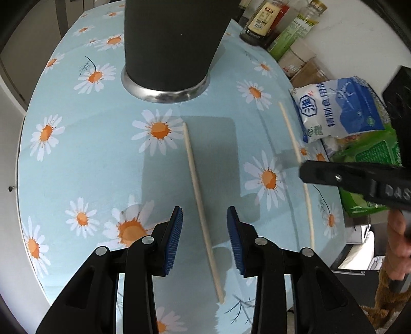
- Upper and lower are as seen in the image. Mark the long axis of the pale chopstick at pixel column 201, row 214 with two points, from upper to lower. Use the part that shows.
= column 184, row 122 and column 222, row 303
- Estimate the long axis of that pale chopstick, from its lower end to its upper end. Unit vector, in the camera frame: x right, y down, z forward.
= (-0.20, -0.95, 0.23)
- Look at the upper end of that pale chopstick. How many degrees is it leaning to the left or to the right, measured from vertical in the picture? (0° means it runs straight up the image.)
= 12° left
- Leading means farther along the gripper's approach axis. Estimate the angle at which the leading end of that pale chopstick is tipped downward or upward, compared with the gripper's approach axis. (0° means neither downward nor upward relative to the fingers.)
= 63° up
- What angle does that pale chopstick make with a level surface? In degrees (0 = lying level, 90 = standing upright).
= 0°
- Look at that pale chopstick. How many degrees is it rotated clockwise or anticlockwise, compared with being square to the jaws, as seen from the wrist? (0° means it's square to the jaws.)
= 13° anticlockwise
